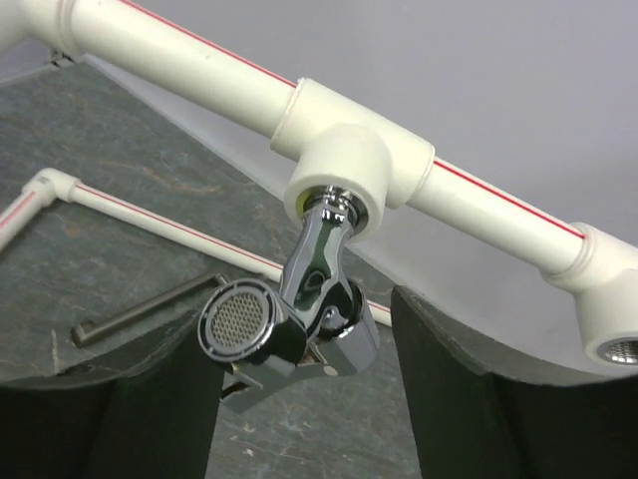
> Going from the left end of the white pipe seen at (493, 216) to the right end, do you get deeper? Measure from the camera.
Yes
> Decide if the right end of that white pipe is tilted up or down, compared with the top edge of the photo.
Down
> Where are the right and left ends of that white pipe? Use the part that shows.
(575, 260) and (421, 178)
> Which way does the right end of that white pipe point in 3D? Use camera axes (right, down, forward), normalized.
(0.89, 0.42, 0.16)
